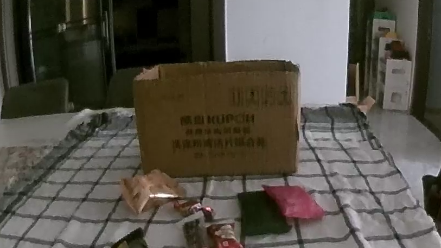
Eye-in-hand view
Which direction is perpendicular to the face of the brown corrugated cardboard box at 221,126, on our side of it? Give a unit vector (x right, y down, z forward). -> (-0.09, 0.32, -0.94)
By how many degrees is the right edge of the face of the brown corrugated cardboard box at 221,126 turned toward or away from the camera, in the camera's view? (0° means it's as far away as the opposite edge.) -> 5 degrees toward the camera
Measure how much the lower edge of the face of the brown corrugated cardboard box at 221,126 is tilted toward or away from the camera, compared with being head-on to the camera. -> 19 degrees away from the camera
